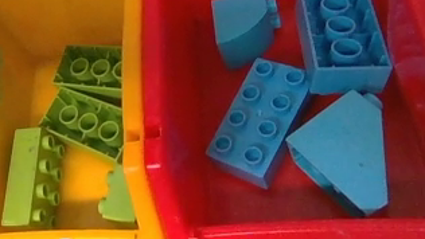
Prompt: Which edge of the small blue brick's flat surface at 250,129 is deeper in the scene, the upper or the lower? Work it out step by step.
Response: Normal (right, down, forward): [-0.21, -0.42, -0.88]
Result: The upper edge.

